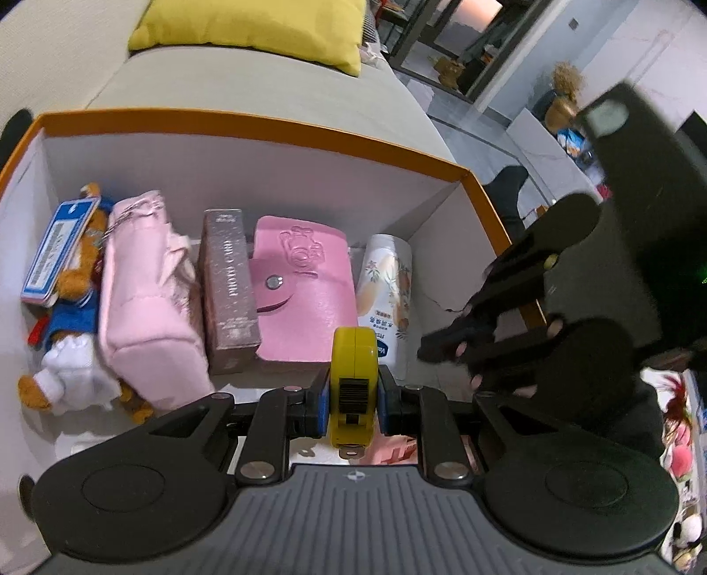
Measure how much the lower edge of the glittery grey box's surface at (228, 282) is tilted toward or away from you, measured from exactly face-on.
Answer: Toward me by 29°.
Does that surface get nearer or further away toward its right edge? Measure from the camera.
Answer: Further away.
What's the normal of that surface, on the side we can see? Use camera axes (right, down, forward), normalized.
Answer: [0.44, -0.47, -0.77]
